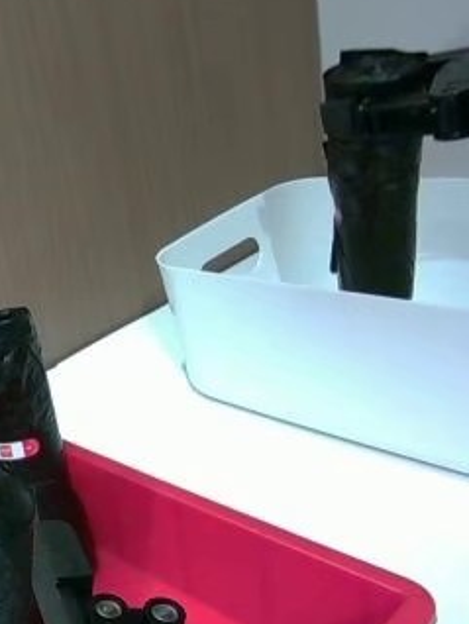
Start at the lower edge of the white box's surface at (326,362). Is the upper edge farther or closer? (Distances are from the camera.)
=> closer
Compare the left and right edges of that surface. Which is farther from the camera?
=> left
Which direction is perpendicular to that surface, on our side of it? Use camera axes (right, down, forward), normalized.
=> (-0.57, 0.46, -0.68)
